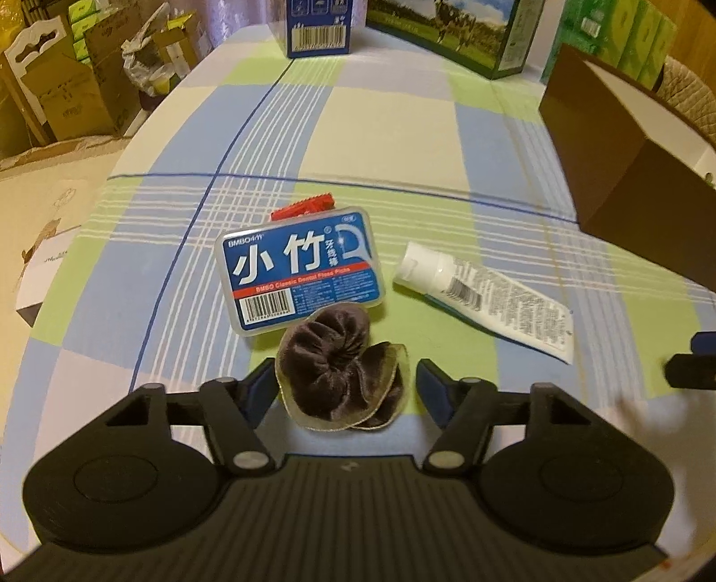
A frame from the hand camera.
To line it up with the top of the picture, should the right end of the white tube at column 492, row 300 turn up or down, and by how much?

Turn it 25 degrees up

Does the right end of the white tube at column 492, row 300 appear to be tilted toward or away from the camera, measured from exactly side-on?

Away

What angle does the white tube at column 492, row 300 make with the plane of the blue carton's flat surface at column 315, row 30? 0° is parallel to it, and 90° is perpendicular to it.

34 degrees

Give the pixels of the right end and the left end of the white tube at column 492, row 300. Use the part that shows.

column 581, row 343 and column 400, row 259

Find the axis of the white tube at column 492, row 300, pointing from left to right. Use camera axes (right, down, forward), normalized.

(0.92, 0.38, 0.09)

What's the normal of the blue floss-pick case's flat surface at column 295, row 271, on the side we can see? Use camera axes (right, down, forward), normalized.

(0.23, 0.02, -0.97)

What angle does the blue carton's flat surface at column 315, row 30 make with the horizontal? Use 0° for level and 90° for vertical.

89 degrees

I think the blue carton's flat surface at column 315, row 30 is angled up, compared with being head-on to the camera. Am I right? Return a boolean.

False

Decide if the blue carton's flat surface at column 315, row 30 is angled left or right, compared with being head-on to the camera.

Right

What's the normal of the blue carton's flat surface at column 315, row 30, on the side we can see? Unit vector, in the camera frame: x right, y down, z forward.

(0.32, 0.84, -0.45)

